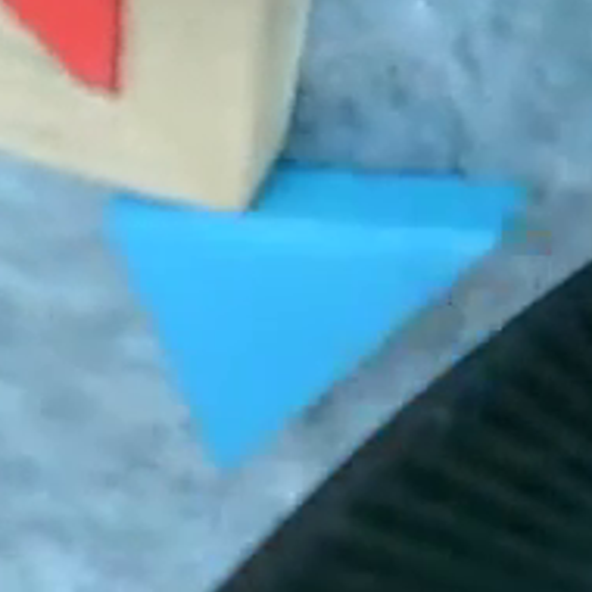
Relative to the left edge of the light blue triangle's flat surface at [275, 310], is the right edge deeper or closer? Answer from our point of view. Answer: closer
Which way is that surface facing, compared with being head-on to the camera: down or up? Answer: down
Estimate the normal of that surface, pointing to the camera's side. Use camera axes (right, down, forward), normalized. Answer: (-0.35, 0.71, -0.61)
